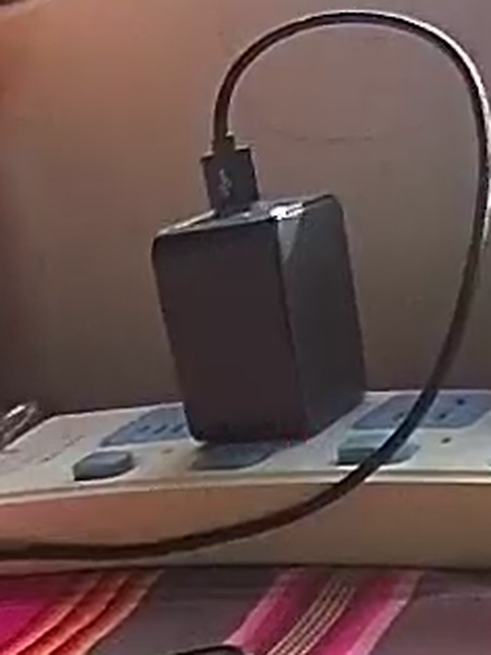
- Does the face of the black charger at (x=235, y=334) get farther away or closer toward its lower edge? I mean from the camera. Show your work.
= Normal (right, down, forward): x=-0.41, y=0.28, z=-0.87
Result: Farther away.
